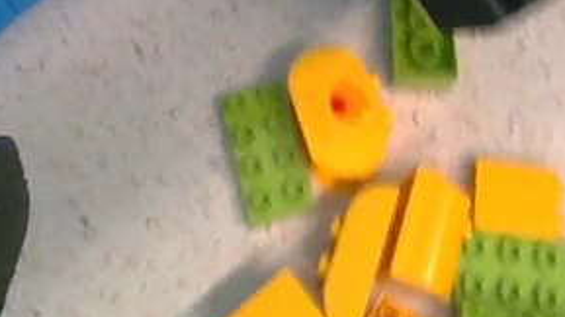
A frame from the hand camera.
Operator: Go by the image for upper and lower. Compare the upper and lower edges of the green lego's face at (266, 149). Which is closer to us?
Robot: Lower
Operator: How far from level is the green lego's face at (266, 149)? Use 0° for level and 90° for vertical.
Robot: 2°
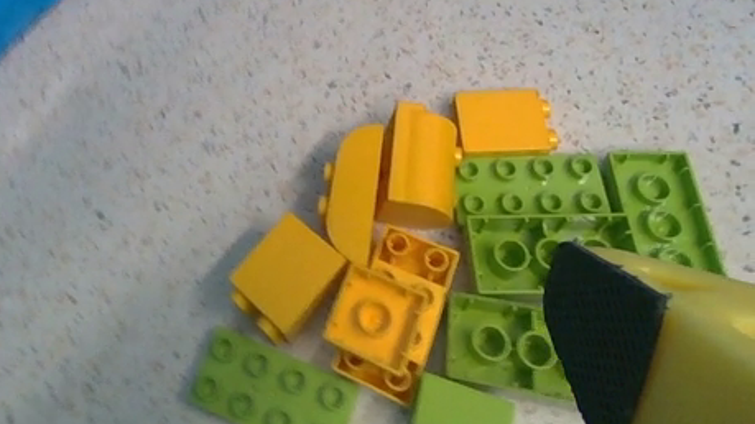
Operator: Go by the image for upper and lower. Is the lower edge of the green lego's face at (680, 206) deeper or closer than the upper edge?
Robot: Closer
